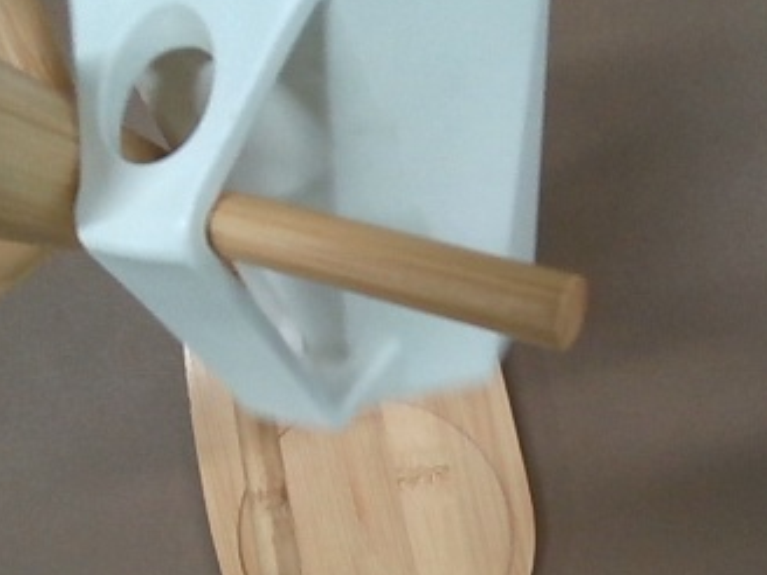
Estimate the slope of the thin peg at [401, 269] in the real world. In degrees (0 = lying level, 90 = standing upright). 21 deg.
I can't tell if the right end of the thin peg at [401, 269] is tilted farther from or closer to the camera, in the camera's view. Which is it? Closer.
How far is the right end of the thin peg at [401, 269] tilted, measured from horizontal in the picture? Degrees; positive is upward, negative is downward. -16
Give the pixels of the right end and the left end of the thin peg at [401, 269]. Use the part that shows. [583, 322] and [211, 214]
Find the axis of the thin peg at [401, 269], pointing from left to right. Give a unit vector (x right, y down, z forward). (0.85, 0.25, -0.47)
